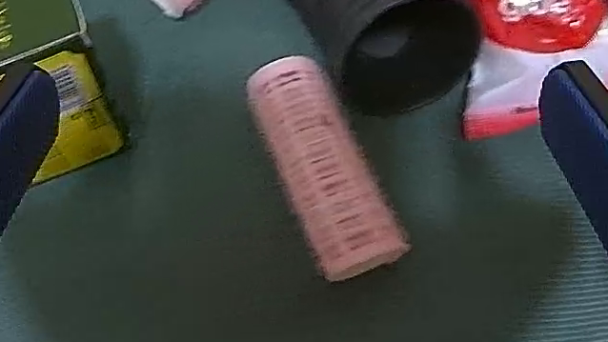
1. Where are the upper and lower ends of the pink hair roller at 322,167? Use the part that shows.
273,61 and 373,271
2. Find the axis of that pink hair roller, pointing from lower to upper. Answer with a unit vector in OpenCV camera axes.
[-0.38, -0.86, 0.33]
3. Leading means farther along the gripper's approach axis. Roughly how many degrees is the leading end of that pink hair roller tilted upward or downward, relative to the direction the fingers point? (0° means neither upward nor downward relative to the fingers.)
upward by 26°
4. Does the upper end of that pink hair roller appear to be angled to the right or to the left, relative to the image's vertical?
to the left
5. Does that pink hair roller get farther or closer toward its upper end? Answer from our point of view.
farther
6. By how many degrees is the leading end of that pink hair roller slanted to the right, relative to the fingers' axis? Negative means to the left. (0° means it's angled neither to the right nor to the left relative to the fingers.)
-24
